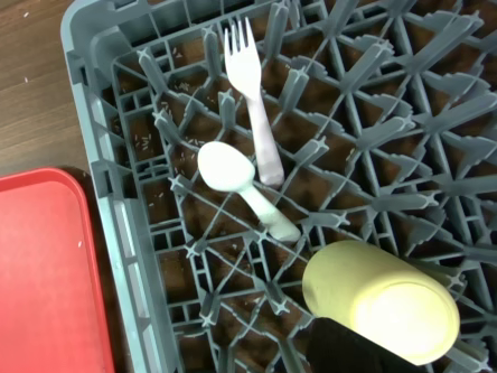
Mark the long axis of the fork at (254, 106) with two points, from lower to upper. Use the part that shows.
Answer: (275, 186) and (232, 21)
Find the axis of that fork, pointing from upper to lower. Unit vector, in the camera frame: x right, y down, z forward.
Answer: x=0.24, y=0.81, z=0.54
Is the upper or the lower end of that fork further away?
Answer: lower
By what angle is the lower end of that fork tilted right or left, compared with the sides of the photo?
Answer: right by 15°
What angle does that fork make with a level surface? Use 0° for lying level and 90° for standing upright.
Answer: 37°
